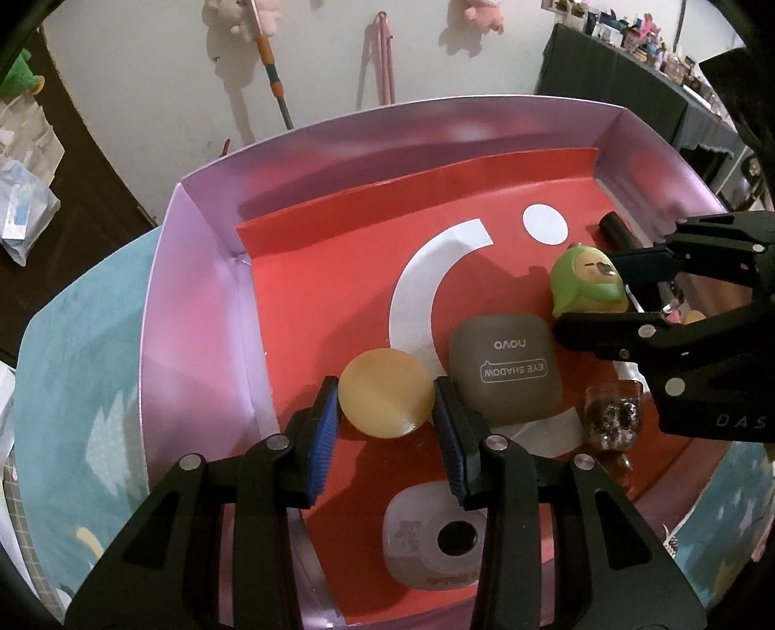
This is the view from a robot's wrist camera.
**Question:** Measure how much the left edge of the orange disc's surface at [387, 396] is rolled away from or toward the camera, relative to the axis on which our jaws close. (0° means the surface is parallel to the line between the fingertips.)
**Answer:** 5° toward

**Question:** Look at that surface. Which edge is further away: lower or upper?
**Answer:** upper

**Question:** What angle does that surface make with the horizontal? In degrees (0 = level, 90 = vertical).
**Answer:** 13°

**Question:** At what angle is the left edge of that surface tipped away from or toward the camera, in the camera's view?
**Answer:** 7° toward

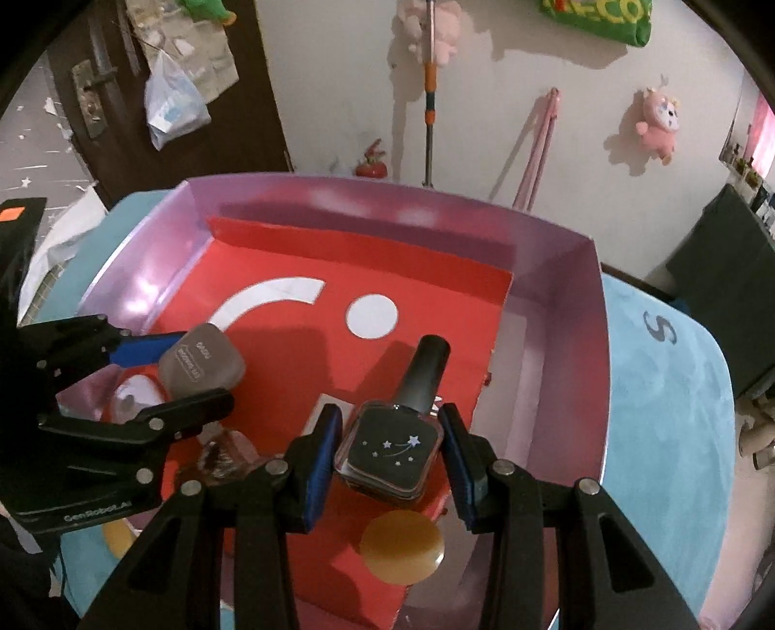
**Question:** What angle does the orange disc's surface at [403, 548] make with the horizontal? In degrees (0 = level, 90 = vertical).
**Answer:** 4°

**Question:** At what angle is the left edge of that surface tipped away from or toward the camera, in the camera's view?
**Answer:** 4° away

